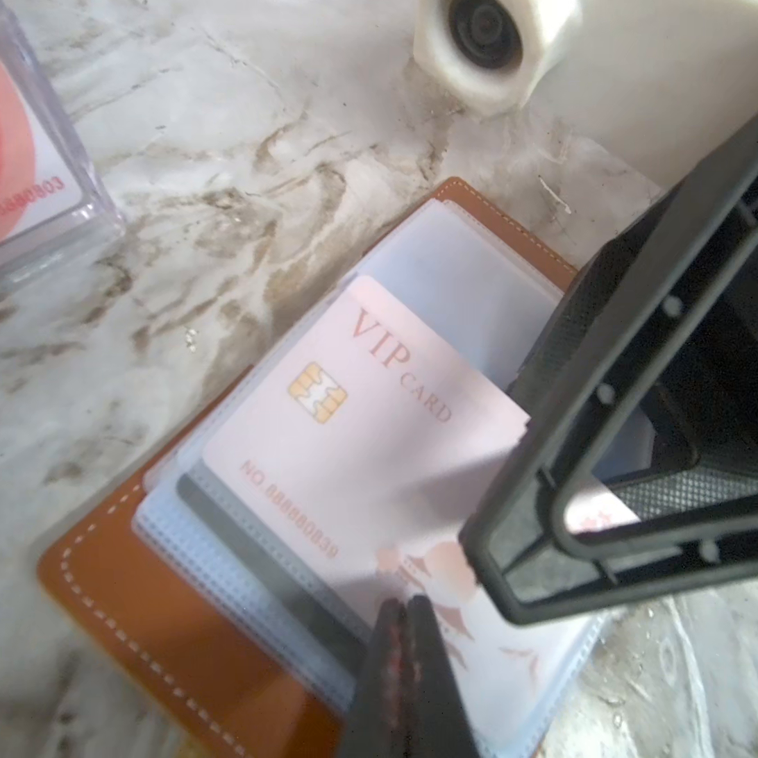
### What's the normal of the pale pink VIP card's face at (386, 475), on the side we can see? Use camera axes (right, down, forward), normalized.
(0.00, -0.20, -0.98)

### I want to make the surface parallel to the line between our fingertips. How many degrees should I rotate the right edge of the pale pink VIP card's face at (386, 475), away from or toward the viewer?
turn it 2° toward the viewer

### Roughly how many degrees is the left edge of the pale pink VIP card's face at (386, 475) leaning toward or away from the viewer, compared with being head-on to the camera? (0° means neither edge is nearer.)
1° toward the viewer

